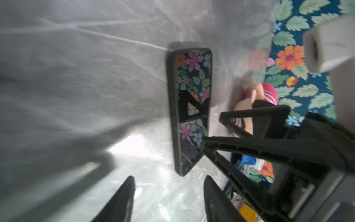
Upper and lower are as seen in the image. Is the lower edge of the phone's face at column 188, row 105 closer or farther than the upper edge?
farther
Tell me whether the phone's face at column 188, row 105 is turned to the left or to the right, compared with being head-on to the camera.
right
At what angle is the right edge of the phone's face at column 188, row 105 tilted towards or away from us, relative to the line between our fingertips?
39° away
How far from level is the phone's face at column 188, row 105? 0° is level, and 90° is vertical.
6°
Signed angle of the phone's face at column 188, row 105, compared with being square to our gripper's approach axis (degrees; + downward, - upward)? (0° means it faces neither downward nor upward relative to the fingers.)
-10
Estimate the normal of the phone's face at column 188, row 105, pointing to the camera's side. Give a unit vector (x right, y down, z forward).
x=0.68, y=0.21, z=-0.70
